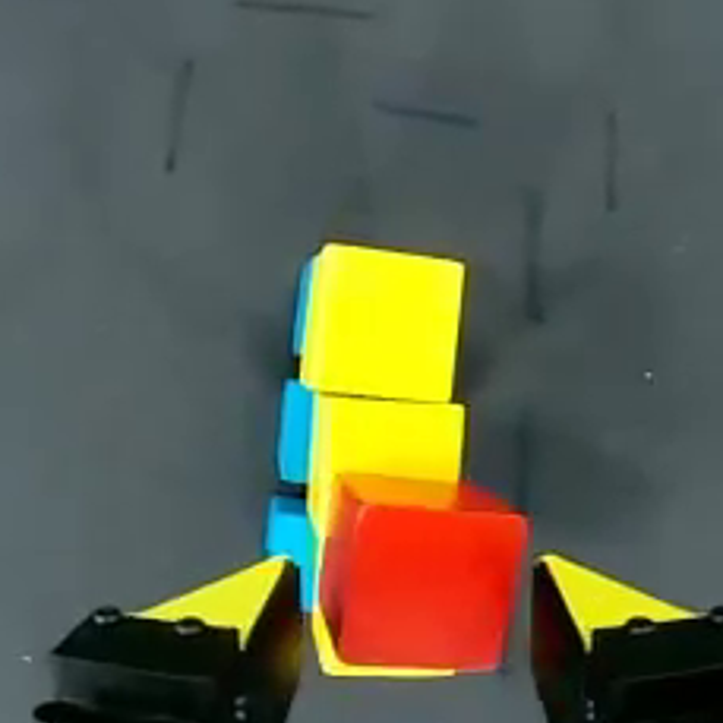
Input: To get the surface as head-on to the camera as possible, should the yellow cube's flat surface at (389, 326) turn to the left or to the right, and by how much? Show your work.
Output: Normal (right, down, forward): (0.14, 0.04, -0.99)
Result: turn it left by 10 deg
